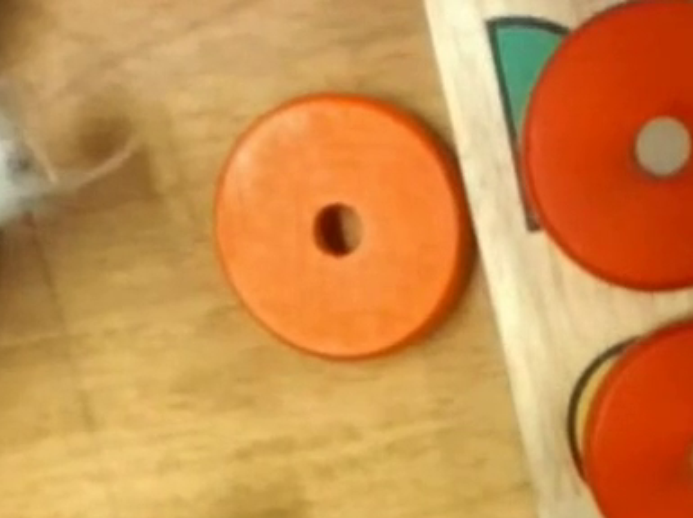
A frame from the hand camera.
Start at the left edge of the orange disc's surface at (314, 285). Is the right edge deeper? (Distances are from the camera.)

nope

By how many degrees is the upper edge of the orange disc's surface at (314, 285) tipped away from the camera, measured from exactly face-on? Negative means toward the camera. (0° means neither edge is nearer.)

-4

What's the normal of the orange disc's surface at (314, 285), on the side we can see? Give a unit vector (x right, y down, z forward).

(-0.15, 0.05, -0.99)

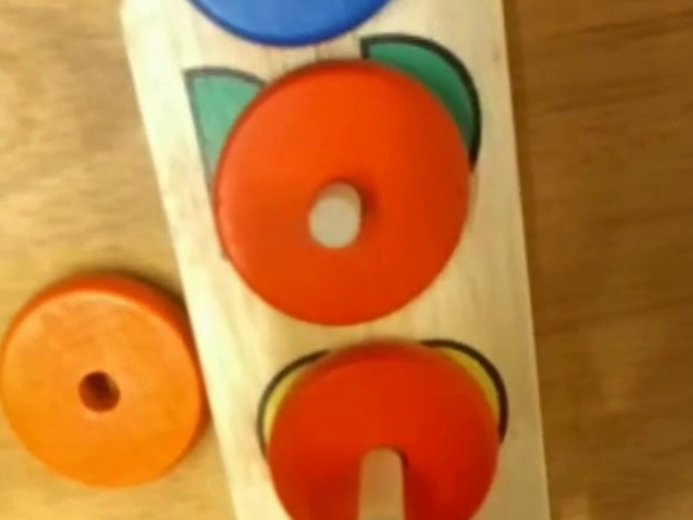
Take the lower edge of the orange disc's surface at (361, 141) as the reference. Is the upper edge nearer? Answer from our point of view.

yep

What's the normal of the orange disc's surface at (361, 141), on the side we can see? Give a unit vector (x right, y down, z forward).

(0.03, 0.27, -0.96)

